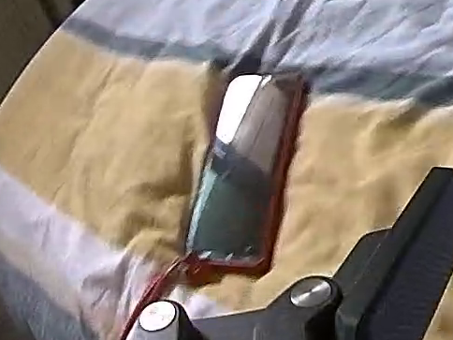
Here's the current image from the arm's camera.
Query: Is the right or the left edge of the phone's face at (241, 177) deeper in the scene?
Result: the left edge
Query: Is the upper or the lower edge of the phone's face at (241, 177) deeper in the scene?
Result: the upper edge
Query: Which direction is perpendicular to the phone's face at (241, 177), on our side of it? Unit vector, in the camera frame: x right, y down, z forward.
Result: [-0.50, -0.51, -0.70]
